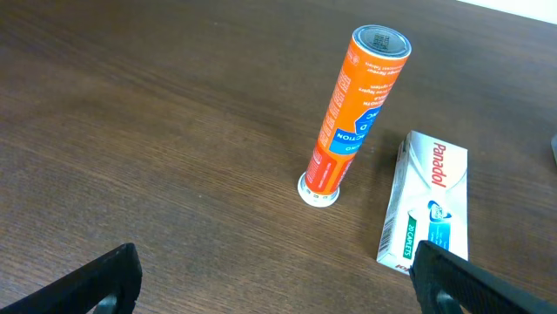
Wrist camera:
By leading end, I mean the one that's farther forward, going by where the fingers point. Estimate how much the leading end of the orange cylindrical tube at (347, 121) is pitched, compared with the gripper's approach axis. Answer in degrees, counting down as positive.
62
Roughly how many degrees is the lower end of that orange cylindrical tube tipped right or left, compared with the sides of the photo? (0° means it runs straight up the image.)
left by 24 degrees
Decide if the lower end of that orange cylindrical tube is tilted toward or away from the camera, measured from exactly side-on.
away from the camera
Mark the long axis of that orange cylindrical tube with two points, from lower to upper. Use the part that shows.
(311, 204) and (388, 28)
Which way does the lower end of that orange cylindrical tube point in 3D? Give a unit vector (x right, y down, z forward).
(-0.10, 0.58, 0.81)
